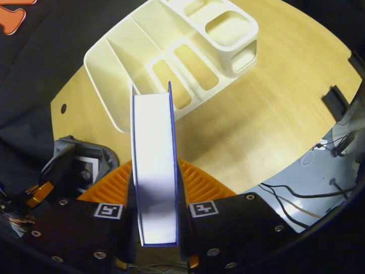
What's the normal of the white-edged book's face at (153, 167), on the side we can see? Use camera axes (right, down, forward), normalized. x=0.14, y=-0.10, z=-0.98
